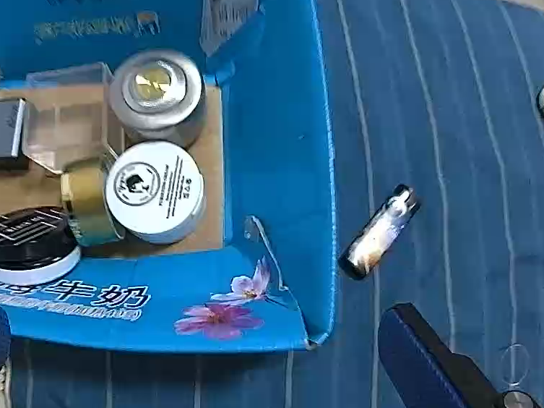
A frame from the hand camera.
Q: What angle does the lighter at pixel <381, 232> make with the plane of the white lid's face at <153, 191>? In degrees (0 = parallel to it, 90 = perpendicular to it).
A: 3 degrees
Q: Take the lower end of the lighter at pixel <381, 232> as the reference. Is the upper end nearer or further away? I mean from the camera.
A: further away
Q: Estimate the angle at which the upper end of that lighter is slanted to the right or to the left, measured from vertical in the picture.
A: to the right by 38 degrees
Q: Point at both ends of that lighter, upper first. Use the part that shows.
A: <413, 190> and <348, 273>
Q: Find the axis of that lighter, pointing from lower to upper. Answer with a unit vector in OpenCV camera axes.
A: [0.66, -0.70, 0.27]
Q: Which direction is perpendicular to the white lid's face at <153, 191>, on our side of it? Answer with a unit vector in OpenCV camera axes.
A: [0.04, -0.26, -0.96]
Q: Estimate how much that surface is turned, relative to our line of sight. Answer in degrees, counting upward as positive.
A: 17
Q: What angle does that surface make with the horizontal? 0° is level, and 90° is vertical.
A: 3 degrees
